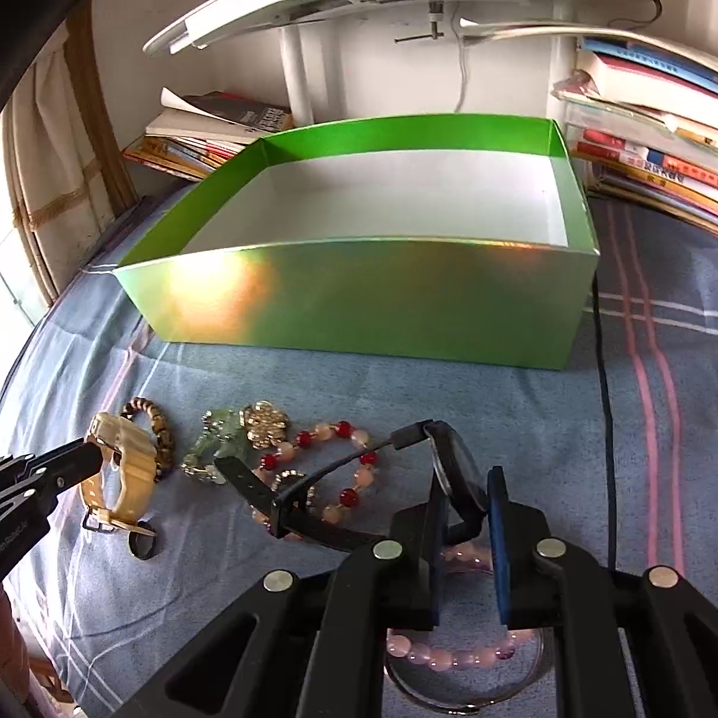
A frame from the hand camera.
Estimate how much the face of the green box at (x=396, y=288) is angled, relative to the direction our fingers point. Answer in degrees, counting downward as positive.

42

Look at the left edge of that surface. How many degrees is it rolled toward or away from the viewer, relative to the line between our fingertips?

6 deg away

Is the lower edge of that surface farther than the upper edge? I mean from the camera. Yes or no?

yes

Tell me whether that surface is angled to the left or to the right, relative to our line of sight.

left

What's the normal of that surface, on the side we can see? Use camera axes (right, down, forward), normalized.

(-0.27, 0.79, -0.55)

